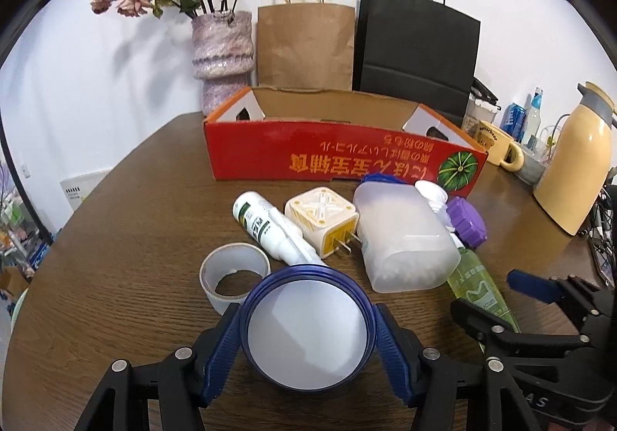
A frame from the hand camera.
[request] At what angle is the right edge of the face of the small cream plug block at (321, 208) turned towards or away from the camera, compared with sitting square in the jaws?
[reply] 3° away
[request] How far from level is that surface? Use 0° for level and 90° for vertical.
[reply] 1°
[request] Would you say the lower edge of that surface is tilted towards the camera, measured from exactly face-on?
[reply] yes
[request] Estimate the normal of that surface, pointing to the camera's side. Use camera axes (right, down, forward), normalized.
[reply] [0.06, -0.77, -0.64]
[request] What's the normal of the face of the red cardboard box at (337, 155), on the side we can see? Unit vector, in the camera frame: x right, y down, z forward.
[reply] [0.01, 0.68, -0.73]
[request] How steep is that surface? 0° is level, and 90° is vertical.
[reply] 87°
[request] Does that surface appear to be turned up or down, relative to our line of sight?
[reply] down
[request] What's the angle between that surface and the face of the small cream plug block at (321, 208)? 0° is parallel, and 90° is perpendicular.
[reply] 87°
